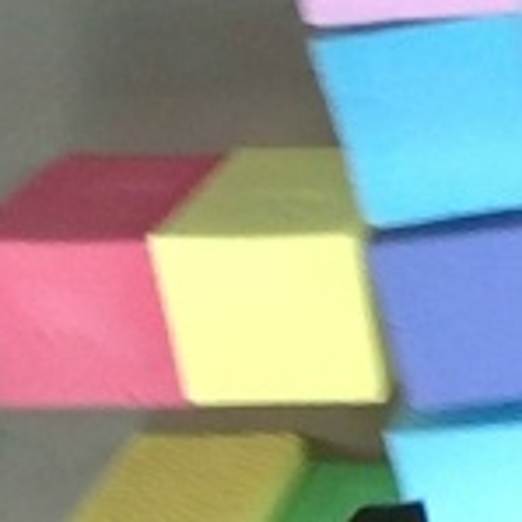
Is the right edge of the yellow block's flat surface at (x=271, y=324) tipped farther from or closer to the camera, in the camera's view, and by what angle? 25 deg closer
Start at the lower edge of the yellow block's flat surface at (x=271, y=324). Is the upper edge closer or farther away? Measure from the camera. Closer
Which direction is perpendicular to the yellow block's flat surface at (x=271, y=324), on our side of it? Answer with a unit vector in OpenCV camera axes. x=-0.37, y=0.48, z=-0.79
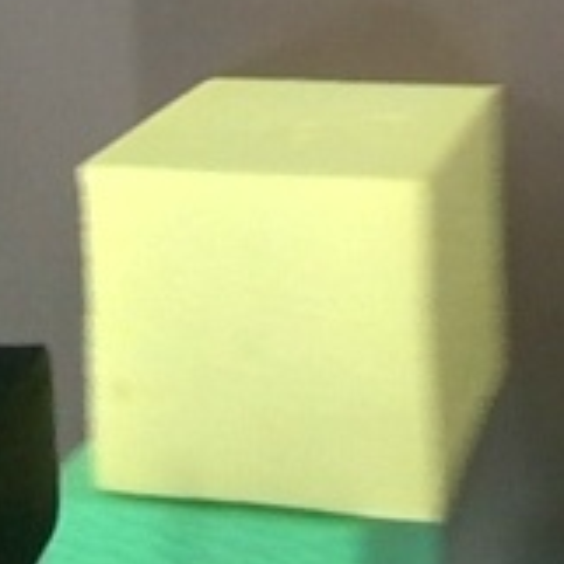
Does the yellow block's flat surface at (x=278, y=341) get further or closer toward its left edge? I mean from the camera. Further
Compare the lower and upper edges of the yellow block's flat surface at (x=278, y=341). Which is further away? Lower
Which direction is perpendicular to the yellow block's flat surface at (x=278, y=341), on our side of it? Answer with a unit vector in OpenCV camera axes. x=-0.31, y=0.35, z=-0.88
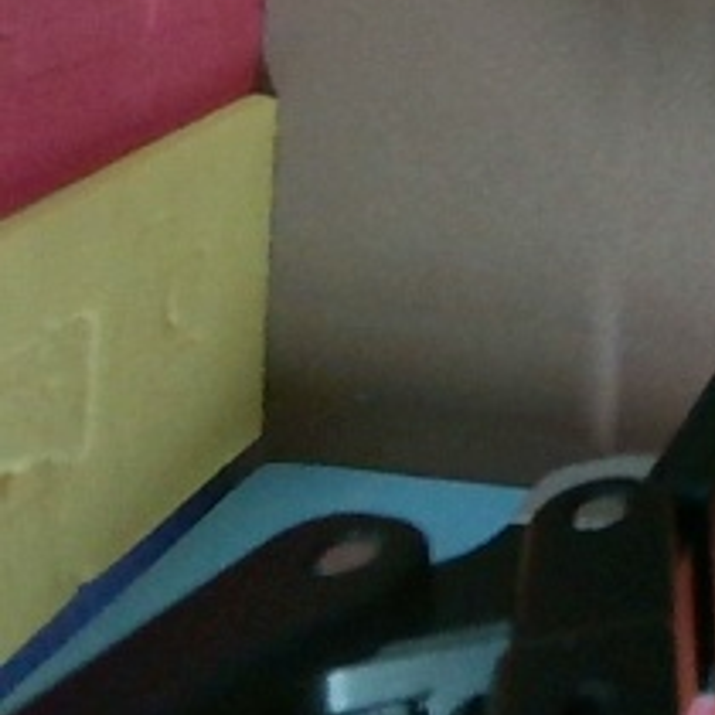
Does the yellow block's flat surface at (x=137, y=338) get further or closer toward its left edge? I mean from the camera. Closer
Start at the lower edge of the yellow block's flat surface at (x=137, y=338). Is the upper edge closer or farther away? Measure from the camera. Closer
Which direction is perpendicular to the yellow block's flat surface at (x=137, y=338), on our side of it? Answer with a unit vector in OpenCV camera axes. x=0.87, y=0.25, z=-0.43
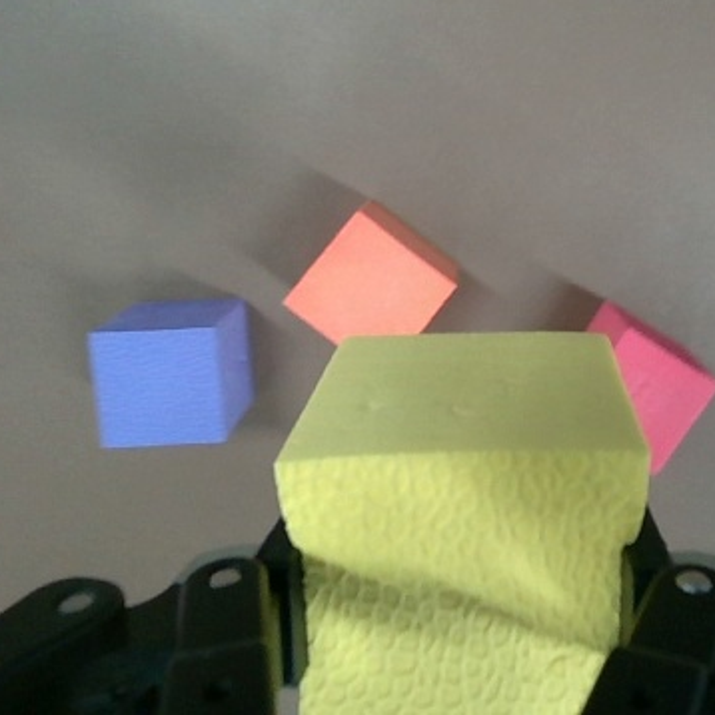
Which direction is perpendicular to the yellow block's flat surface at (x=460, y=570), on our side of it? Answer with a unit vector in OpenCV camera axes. x=-0.17, y=0.32, z=-0.93
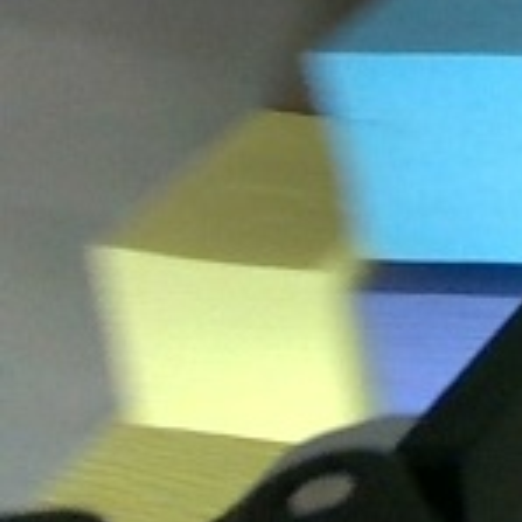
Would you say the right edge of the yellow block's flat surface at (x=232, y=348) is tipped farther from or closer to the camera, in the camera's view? Closer
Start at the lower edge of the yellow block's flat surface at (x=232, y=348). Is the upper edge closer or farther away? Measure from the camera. Closer
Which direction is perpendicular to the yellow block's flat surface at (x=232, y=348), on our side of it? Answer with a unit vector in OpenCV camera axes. x=-0.53, y=0.58, z=-0.62
